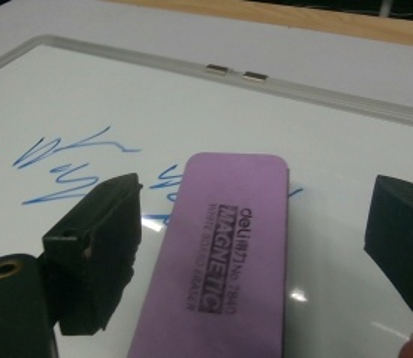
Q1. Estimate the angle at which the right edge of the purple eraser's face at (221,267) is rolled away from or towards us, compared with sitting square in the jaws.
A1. 6 degrees towards

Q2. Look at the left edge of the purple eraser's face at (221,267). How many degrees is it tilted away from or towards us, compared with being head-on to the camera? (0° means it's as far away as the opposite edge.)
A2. 6 degrees away

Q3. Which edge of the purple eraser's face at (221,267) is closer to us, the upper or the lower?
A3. Lower

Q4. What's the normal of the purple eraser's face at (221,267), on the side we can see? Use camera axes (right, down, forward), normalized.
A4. [-0.13, -0.64, -0.75]

